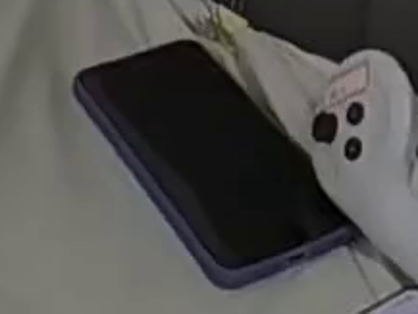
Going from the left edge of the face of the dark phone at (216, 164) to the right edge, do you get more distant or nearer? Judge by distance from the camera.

more distant

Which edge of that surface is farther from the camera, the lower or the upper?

the upper edge

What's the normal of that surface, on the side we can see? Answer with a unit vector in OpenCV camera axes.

(0.10, -0.76, -0.64)

